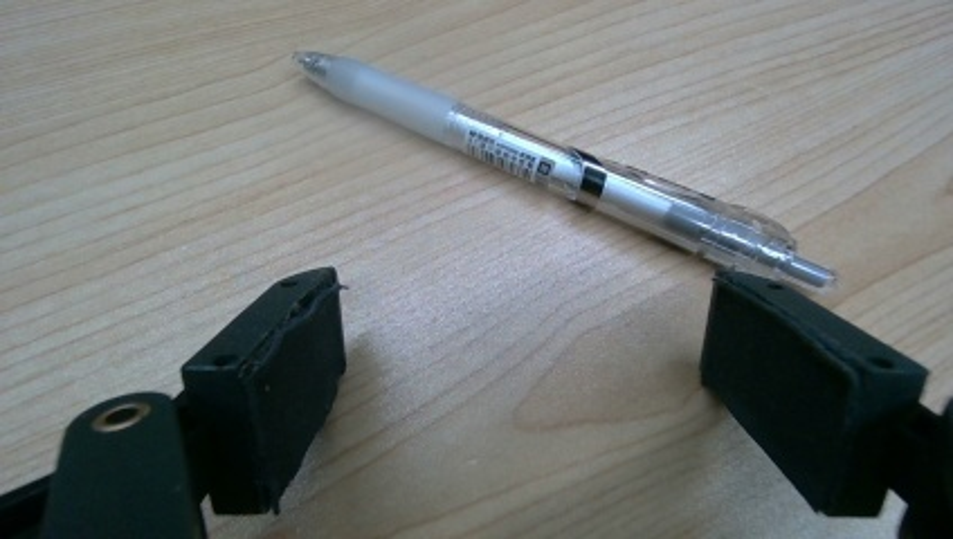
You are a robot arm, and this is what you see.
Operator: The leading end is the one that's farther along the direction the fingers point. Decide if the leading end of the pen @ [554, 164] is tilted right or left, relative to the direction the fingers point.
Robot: left
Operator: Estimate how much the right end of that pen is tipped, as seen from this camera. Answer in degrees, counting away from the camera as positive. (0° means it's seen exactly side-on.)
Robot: -14
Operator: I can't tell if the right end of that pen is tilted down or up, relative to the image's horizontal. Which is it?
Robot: down
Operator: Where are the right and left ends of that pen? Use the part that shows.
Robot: [834, 280] and [292, 57]
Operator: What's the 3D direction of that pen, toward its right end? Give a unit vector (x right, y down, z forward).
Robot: x=0.87, y=0.43, z=-0.24
